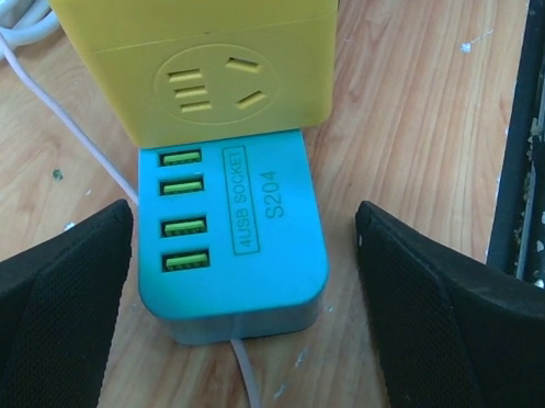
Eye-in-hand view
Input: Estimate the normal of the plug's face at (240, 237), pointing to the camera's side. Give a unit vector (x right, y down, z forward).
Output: [0.01, -0.37, -0.93]
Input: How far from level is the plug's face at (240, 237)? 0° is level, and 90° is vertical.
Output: 8 degrees
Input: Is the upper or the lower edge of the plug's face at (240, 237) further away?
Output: upper
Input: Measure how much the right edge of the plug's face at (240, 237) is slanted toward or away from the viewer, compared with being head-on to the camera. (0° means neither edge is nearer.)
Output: toward by 3 degrees
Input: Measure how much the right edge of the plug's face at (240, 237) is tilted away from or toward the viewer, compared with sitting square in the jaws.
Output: toward by 3 degrees
